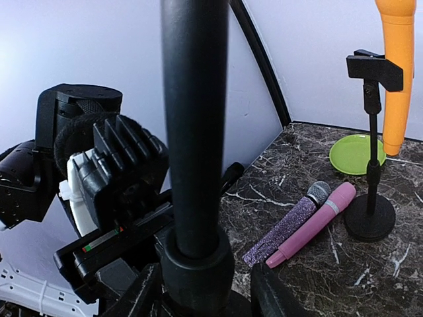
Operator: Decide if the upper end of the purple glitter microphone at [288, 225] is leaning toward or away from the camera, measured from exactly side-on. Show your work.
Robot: Ends: upper [326, 183]; lower [247, 264]
Axis, lower to upper (right, down, forward): [0.75, -0.63, 0.19]
Result: away from the camera
